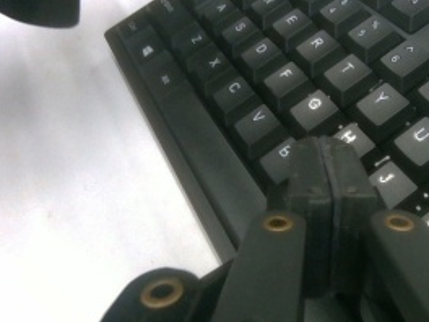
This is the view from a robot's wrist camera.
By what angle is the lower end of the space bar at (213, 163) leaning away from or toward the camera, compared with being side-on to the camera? Toward by 37°.
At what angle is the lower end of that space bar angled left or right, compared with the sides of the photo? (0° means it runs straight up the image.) Right by 30°.
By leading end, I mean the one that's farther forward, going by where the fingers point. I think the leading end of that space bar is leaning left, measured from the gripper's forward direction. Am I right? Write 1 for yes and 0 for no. 1
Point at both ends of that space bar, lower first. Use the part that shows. (255, 234) and (170, 89)
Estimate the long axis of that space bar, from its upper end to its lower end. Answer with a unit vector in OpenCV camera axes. [0.42, 0.71, -0.57]
